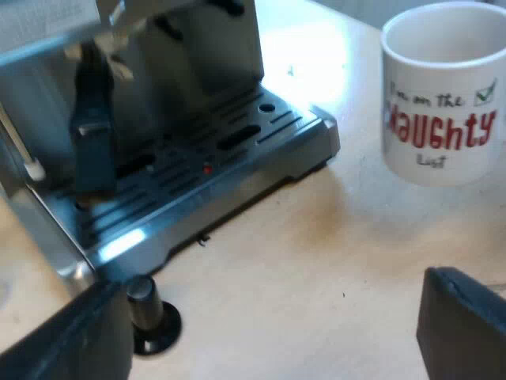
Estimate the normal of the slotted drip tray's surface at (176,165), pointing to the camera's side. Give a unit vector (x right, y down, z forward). [-0.02, -0.72, -0.69]
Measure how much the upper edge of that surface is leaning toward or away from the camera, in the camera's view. 50° away from the camera.
